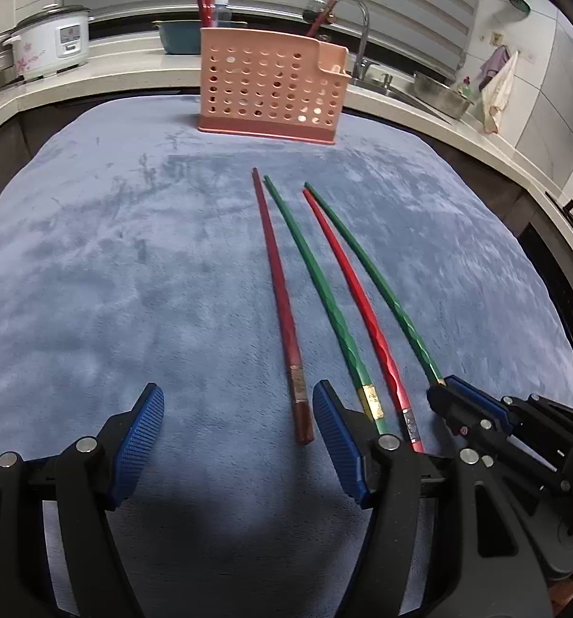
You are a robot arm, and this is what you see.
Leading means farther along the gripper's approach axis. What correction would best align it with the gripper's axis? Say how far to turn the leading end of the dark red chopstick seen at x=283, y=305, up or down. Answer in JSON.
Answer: {"turn": "down", "degrees": 40}
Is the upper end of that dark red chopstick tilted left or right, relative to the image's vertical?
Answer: left
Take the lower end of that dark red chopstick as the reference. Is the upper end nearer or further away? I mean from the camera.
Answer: further away
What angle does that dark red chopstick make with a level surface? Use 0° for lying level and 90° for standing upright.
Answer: 1°
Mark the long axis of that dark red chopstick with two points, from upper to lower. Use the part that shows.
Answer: x=253, y=168 and x=305, y=444
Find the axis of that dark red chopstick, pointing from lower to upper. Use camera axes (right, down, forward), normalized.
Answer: x=-0.16, y=-0.82, z=0.55
